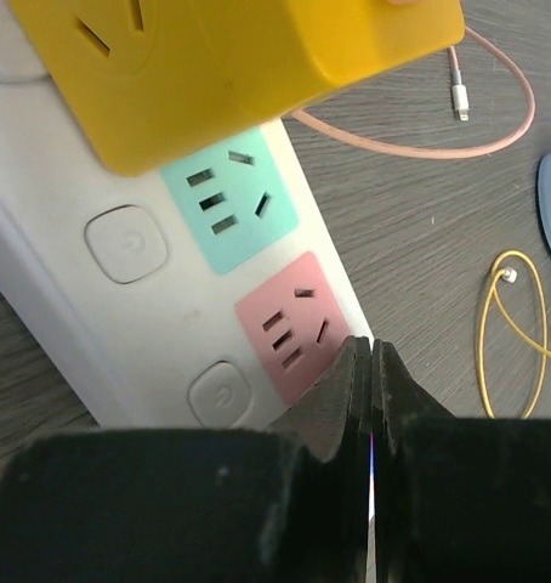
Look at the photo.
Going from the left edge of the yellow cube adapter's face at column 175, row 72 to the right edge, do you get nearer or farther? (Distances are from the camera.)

nearer

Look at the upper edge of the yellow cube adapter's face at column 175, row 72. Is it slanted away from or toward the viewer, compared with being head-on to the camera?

toward the viewer

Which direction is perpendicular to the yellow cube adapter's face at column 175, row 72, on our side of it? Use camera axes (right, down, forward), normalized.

(-0.59, 0.52, -0.61)

